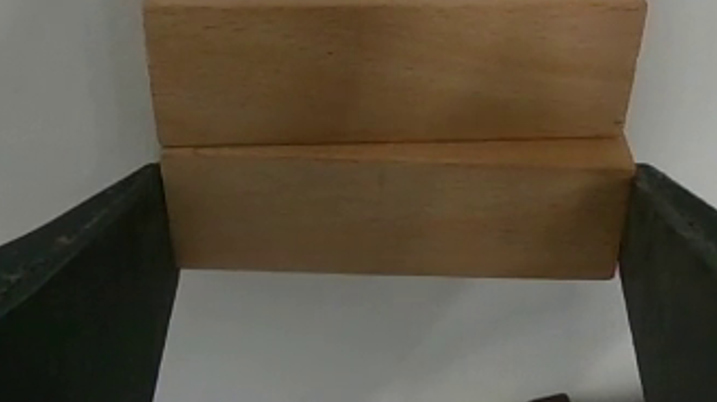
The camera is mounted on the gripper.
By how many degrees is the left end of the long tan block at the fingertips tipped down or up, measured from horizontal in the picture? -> 2° down
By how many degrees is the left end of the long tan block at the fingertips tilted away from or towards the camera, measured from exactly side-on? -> 1° away from the camera
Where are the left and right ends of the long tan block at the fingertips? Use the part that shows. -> (162, 221) and (635, 205)
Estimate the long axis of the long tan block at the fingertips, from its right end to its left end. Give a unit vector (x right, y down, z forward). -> (-1.00, 0.03, 0.07)
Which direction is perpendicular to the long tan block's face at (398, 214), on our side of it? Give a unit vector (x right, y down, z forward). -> (-0.04, 0.62, -0.78)
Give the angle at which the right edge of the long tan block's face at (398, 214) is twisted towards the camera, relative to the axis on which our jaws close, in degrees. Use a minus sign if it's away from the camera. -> -2
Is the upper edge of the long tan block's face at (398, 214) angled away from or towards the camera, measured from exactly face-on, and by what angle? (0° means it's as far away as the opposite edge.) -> 40° towards the camera
